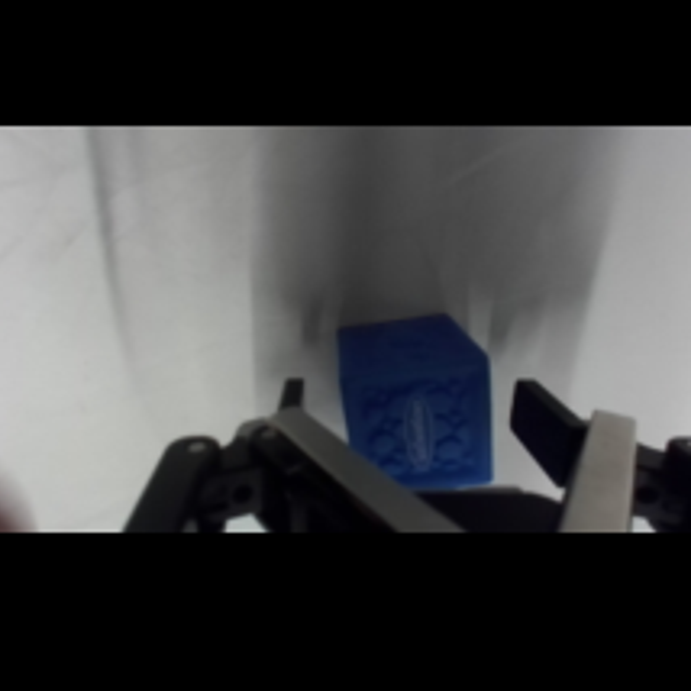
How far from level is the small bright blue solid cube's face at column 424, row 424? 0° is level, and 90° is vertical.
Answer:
4°.
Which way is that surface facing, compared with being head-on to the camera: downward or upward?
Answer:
Down.
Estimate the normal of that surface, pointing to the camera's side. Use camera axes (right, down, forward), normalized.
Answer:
(-0.02, 0.27, -0.96)
